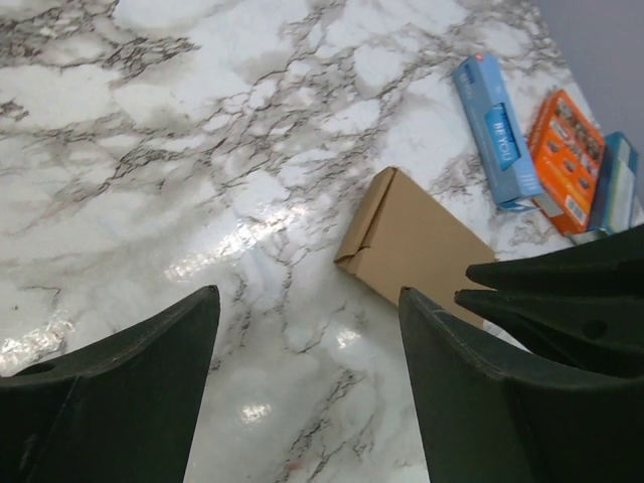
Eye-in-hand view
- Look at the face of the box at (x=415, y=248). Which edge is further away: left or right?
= Right
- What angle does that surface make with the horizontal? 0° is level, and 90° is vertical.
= 2 deg
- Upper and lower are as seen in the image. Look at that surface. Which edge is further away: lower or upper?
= Upper
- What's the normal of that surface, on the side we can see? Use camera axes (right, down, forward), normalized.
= (0.49, -0.23, -0.84)
